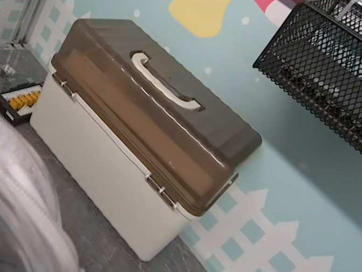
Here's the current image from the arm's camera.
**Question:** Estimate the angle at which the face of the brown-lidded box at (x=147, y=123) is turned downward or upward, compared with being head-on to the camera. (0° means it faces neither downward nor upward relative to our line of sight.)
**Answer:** 12 degrees downward

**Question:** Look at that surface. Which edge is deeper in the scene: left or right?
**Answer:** the left edge

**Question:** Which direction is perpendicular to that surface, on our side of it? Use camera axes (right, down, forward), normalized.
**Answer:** x=-0.42, y=0.20, z=-0.89

